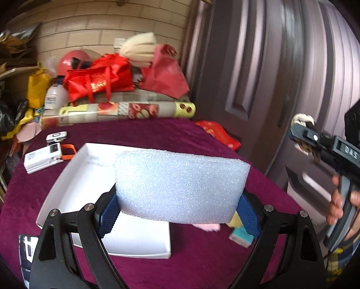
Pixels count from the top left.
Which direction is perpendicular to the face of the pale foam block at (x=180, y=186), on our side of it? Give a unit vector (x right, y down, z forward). x=0.00, y=0.11, z=-0.99
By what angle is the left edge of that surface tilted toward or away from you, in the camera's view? 0°.
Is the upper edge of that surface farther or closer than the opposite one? Closer.
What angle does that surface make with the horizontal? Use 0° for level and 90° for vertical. 68°.
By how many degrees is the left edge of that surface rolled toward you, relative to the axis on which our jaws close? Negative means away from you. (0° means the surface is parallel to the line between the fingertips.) -2
